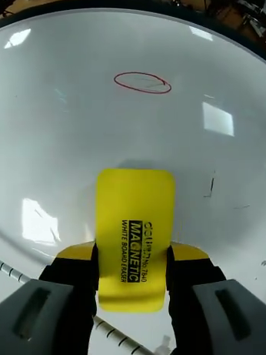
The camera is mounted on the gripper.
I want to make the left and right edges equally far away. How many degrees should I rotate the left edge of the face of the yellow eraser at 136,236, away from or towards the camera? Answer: turn it away from the camera by 4 deg
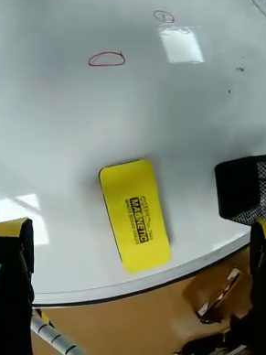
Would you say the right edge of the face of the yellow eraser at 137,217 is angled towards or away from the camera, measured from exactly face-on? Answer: away
